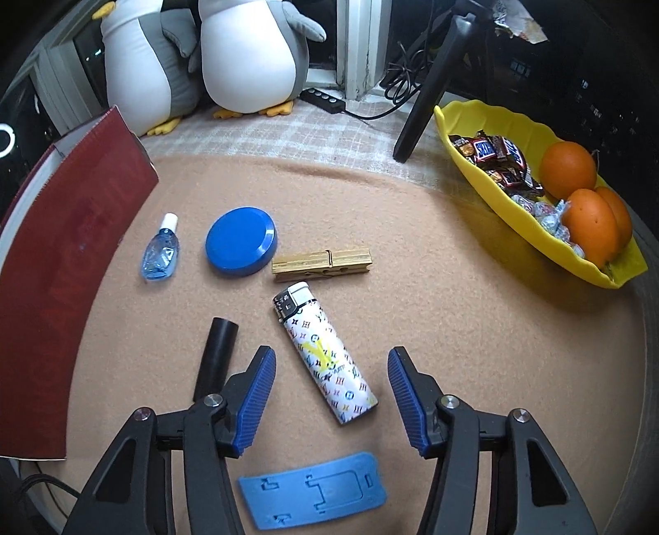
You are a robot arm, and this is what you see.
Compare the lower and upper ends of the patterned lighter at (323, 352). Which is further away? upper
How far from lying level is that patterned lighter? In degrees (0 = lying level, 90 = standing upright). 1 deg
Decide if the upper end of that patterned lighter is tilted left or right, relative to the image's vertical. left
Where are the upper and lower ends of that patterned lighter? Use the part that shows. (286, 288) and (361, 414)
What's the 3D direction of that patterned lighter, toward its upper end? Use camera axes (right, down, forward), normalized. (-0.50, -0.76, 0.41)
